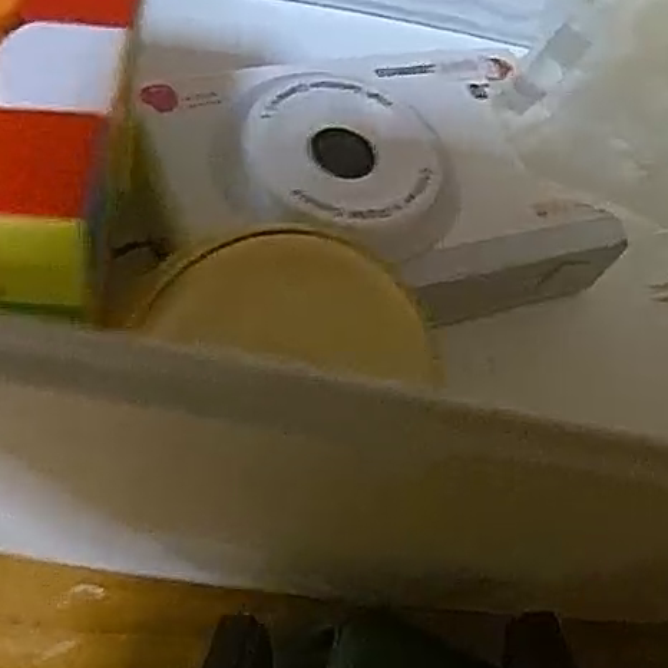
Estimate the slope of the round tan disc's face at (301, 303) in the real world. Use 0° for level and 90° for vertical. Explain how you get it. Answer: Normal (right, down, forward): x=0.35, y=-0.40, z=-0.85
Up: x=0.25, y=-0.45, z=-0.86
Result: 6°
